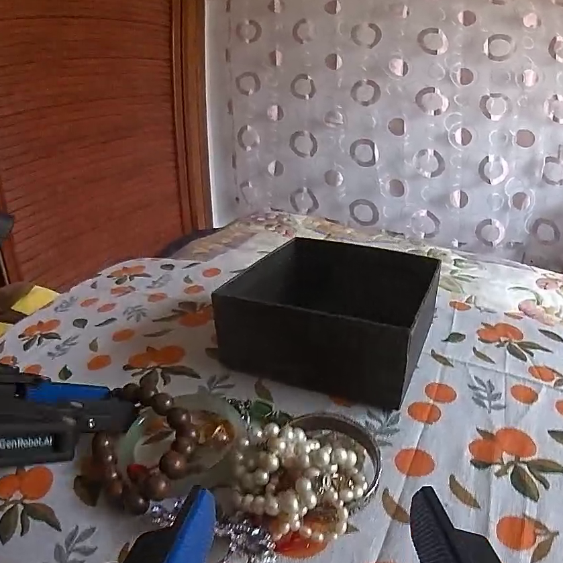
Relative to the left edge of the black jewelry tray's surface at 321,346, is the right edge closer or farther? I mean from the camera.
Closer
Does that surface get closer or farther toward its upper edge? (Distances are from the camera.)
Closer
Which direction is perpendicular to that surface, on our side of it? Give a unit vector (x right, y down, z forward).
x=-0.45, y=0.37, z=-0.81
